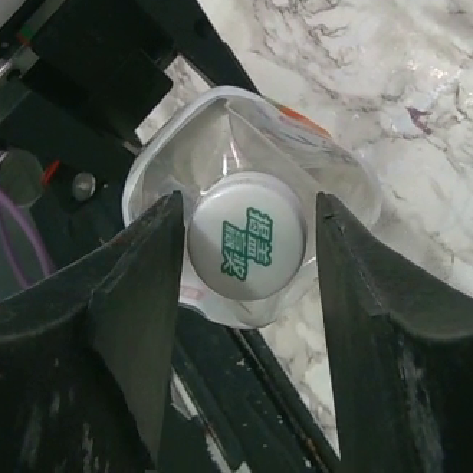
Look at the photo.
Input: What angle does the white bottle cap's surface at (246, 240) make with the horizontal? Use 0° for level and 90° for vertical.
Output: 32 degrees
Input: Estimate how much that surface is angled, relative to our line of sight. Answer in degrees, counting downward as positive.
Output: 12
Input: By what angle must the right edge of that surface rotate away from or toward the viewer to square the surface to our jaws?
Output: Turn it toward the viewer by 2 degrees
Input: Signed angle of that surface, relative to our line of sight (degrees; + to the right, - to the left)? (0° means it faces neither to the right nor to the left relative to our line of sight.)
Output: -1
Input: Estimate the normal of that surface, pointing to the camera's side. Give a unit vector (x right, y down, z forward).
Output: [-0.03, 0.20, -0.98]
